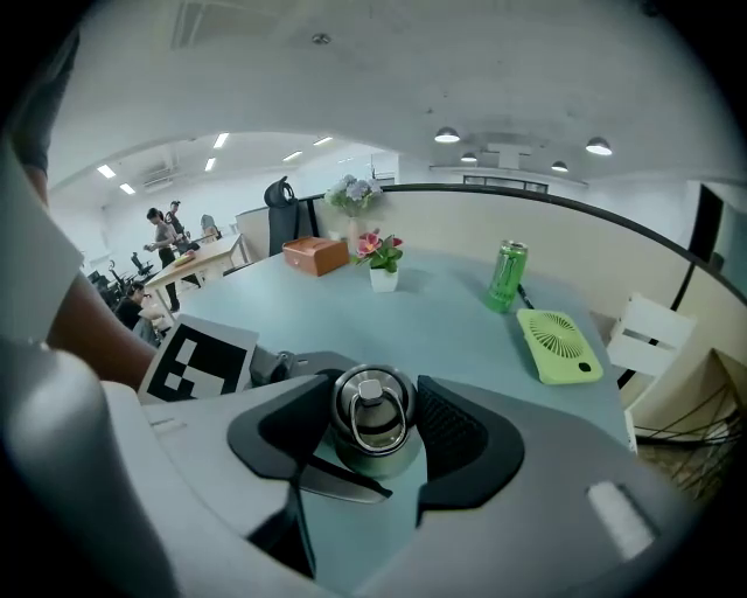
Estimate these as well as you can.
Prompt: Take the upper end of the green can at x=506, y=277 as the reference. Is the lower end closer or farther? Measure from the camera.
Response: farther

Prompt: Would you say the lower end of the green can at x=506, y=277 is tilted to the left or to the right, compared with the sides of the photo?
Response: left

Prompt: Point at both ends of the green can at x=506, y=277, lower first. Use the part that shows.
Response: x=495, y=311 and x=516, y=241

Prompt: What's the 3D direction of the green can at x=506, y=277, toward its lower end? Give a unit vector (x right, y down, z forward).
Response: x=0.06, y=0.84, z=0.55

